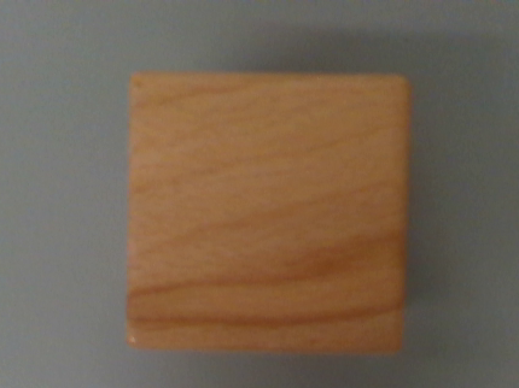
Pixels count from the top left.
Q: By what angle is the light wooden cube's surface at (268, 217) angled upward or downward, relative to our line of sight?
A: 2° up
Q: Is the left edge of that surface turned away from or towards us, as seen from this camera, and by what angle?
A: 0°
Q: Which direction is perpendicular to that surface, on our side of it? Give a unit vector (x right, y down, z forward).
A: (-0.01, -0.07, -1.00)
